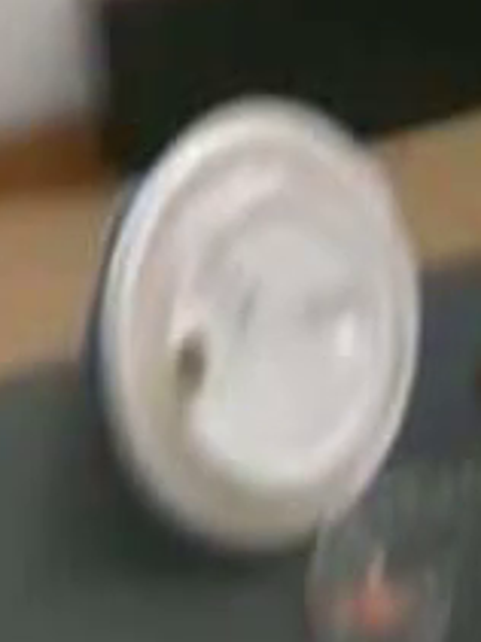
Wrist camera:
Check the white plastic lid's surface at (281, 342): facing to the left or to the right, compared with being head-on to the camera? right
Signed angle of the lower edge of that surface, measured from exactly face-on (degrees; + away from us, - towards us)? 1
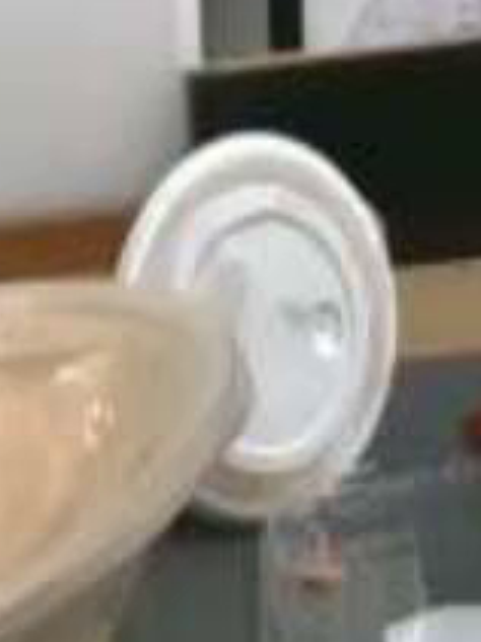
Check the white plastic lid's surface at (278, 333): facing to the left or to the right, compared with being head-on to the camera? right
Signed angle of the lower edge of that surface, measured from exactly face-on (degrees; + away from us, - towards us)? -5
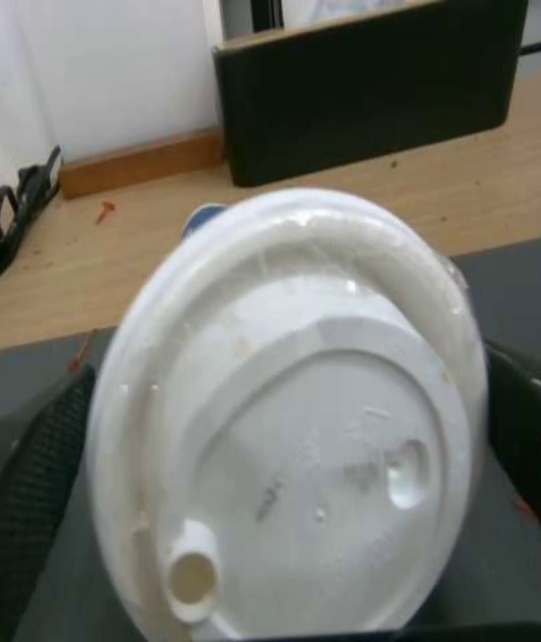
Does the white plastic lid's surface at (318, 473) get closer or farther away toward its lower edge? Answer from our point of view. farther away
